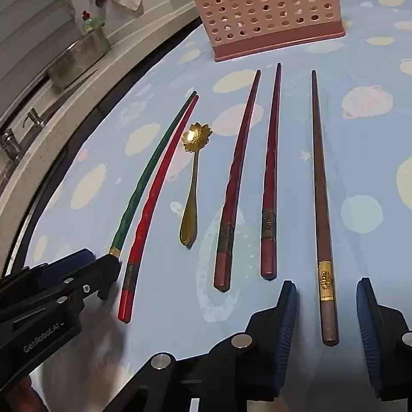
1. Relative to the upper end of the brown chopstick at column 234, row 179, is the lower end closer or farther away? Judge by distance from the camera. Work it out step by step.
Ends: lower column 221, row 291; upper column 259, row 70
Axis, upper to lower (right, down, forward): x=-0.17, y=0.80, z=-0.58
Result: closer
